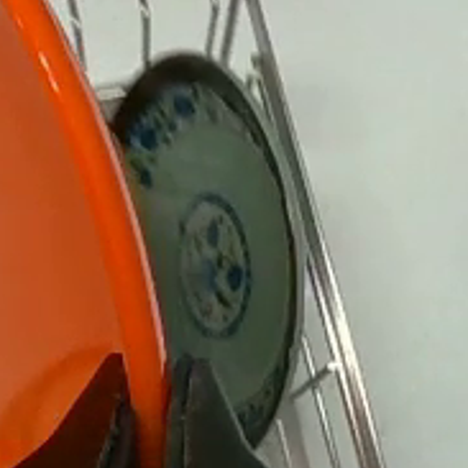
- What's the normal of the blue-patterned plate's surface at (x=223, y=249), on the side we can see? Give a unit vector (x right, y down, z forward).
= (-0.84, 0.05, -0.53)
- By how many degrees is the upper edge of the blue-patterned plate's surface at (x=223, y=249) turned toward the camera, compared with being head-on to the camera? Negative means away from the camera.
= 6
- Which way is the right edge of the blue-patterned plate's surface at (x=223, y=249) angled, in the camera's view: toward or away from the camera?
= Toward.
